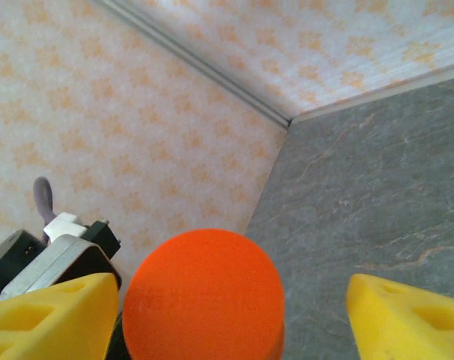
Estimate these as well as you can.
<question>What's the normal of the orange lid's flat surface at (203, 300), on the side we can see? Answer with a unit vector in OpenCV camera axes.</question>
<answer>(-0.14, -0.64, -0.76)</answer>
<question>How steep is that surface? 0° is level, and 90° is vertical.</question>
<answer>48 degrees</answer>
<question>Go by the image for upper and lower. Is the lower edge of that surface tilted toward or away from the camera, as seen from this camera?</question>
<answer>toward the camera</answer>
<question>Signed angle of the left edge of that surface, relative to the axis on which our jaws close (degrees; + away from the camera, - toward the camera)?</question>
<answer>7</answer>
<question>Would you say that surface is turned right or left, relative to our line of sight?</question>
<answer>left</answer>
